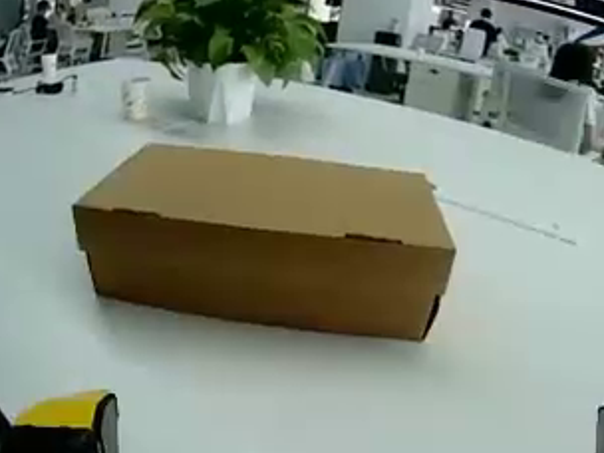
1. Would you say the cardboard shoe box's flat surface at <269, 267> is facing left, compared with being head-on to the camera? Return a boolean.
True
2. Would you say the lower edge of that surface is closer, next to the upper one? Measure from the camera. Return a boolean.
False
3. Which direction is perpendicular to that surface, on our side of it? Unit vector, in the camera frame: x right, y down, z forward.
(-0.10, 0.50, -0.86)
